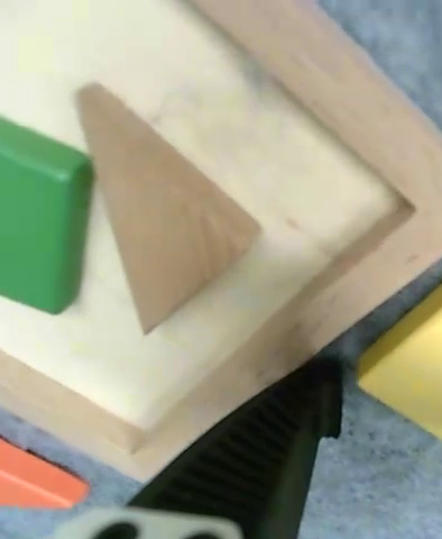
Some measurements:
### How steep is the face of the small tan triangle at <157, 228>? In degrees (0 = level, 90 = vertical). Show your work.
Normal (right, down, forward): (-0.37, 0.51, -0.78)
Up: (-0.32, 0.56, -0.77)
Result: 4°

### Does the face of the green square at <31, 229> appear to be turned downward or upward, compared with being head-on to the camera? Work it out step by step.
Normal (right, down, forward): (-0.26, 0.59, -0.77)
Result: down

